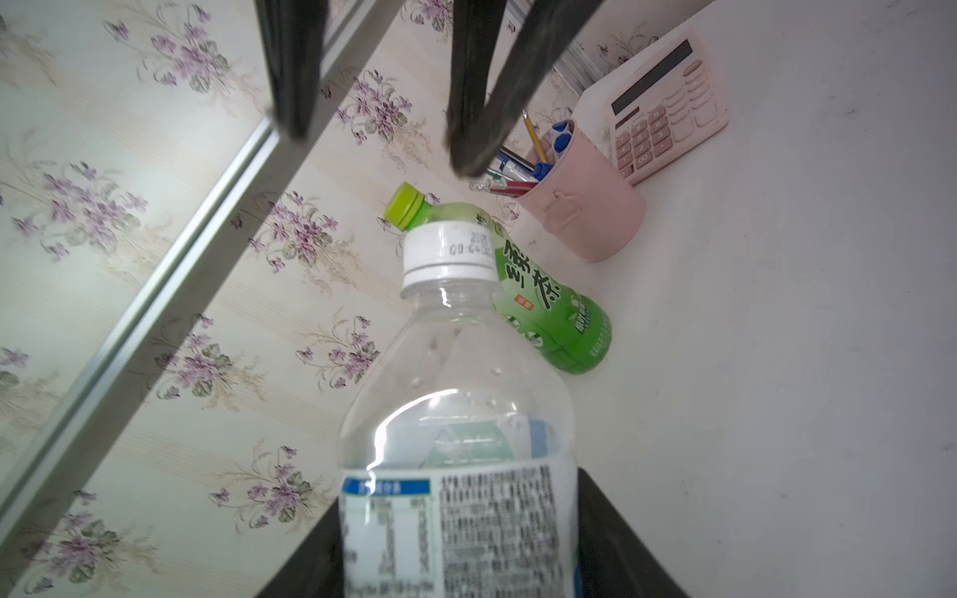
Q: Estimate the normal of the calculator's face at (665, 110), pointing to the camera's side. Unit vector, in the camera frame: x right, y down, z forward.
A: [-0.80, -0.38, -0.46]
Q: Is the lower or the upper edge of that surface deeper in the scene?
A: the upper edge
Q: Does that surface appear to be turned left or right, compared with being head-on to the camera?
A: left
